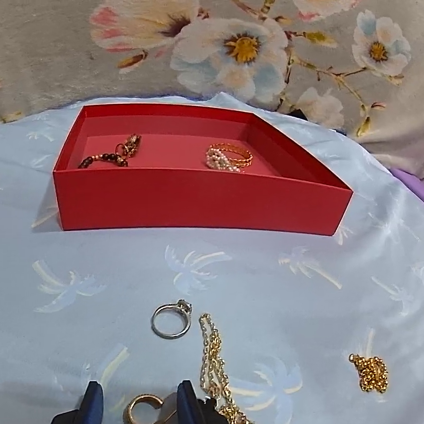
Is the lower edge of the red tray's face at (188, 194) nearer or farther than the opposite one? farther
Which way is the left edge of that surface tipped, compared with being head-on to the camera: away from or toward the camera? toward the camera
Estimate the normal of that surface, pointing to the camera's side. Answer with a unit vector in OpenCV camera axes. x=0.25, y=0.54, z=-0.80
